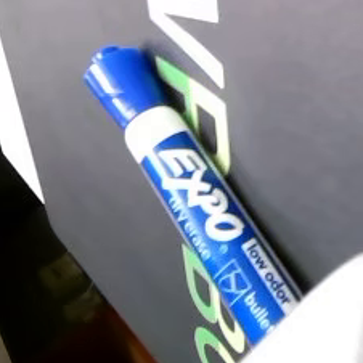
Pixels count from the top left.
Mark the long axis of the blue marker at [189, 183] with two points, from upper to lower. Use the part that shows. [105, 48] and [277, 324]
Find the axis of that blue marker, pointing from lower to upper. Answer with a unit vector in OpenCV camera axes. (-0.52, -0.81, 0.29)
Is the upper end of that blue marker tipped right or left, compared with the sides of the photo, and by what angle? 32° left
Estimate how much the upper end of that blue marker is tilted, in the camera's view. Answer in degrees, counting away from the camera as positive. 17
